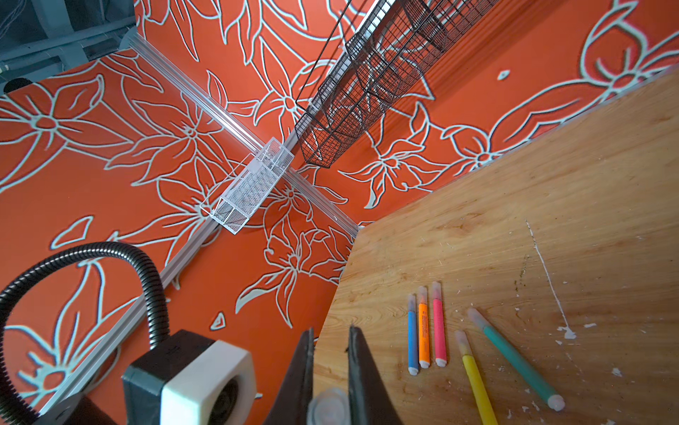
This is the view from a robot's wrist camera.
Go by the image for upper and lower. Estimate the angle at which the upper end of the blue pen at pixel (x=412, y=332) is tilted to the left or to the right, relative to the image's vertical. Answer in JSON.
{"direction": "left", "degrees": 1}
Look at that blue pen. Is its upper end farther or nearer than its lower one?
Farther.
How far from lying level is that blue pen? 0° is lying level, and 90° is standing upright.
1°.
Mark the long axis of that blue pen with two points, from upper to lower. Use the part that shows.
(x=412, y=294) and (x=413, y=375)
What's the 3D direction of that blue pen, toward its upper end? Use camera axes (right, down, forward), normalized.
[0.22, -0.59, 0.77]
